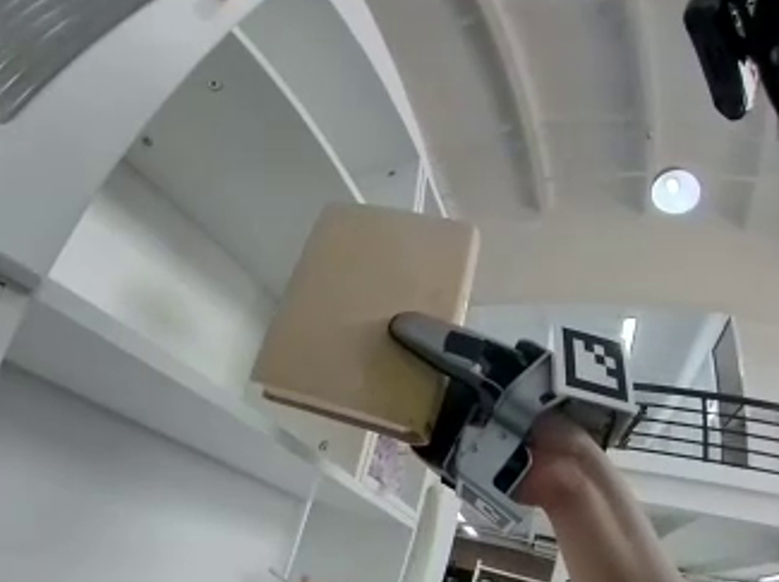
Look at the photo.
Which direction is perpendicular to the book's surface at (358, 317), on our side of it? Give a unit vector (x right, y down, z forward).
[0.07, -0.59, -0.81]

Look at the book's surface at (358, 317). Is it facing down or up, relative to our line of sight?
up

